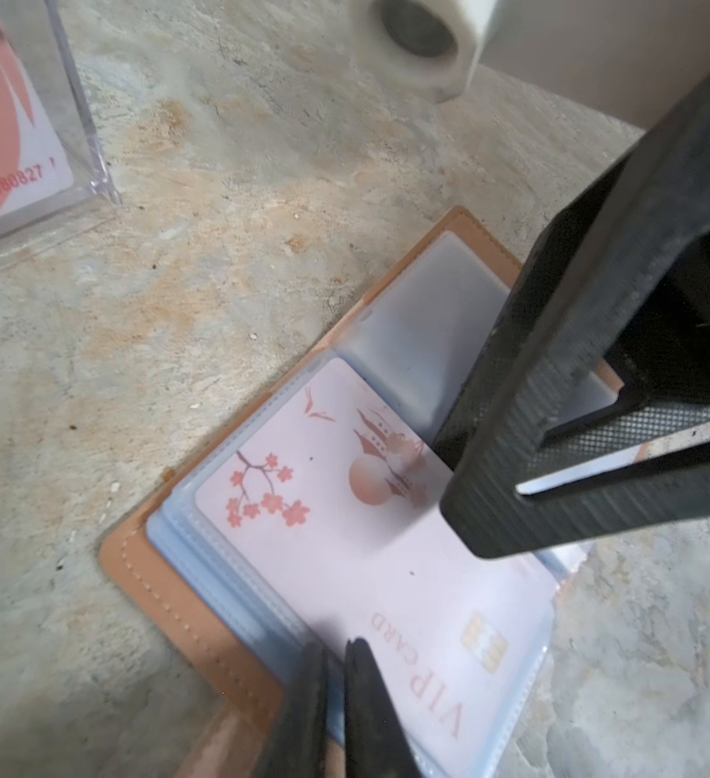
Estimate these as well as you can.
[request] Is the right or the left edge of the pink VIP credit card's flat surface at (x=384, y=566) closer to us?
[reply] left
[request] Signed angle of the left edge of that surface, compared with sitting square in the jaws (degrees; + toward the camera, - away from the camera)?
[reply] 18
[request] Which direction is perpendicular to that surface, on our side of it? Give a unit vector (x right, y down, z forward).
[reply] [0.35, -0.41, -0.84]
